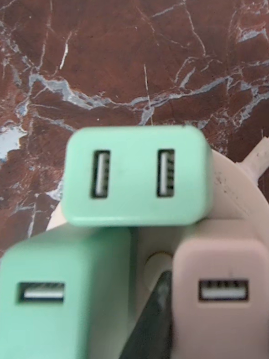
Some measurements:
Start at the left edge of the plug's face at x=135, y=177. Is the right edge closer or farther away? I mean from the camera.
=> Closer.
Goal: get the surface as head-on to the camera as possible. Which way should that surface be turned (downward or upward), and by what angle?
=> Turn it down by 2°.
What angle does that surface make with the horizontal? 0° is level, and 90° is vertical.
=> 4°.
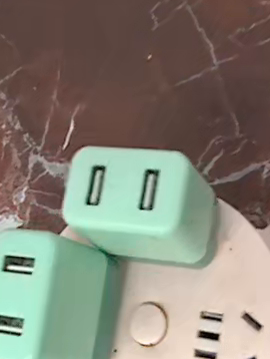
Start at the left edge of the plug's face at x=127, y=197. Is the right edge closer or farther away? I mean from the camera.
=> Closer.
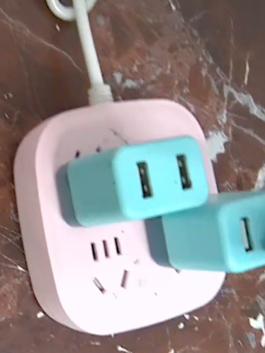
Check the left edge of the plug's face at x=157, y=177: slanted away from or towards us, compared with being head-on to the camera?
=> Towards.
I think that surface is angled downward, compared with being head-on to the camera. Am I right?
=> No.
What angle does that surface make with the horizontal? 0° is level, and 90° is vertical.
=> 1°.
